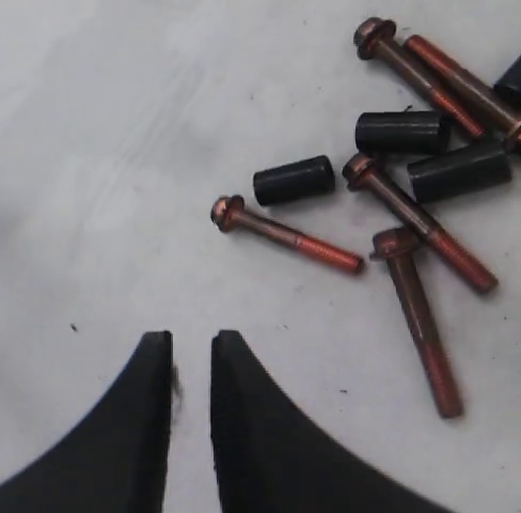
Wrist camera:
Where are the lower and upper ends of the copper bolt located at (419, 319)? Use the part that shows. (454, 416) and (388, 230)
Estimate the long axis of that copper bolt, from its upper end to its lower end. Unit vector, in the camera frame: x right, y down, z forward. [0.23, 0.94, -0.26]
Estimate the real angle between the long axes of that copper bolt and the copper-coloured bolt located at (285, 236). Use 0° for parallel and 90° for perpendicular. 48 degrees.
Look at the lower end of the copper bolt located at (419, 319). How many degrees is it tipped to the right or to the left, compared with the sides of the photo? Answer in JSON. {"direction": "right", "degrees": 19}
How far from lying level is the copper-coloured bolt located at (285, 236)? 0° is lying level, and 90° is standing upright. 0 degrees.
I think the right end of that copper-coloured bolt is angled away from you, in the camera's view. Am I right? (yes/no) No.
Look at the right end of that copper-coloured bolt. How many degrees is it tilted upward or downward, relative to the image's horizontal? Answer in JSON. {"direction": "down", "degrees": 24}
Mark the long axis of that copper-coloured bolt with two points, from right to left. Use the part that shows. (362, 269) and (213, 204)
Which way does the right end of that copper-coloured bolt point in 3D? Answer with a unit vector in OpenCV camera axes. [0.81, 0.39, -0.44]
